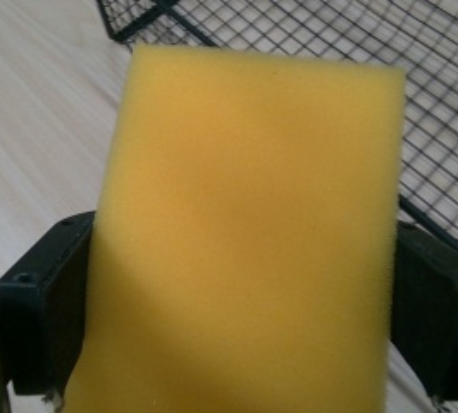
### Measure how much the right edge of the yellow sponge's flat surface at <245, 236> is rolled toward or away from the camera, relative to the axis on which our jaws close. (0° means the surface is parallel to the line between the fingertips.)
4 degrees toward the camera.

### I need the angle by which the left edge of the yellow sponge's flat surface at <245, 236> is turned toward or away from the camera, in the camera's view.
4 degrees toward the camera.

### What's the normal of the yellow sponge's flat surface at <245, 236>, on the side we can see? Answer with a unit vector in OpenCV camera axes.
[0.03, -0.12, -0.99]

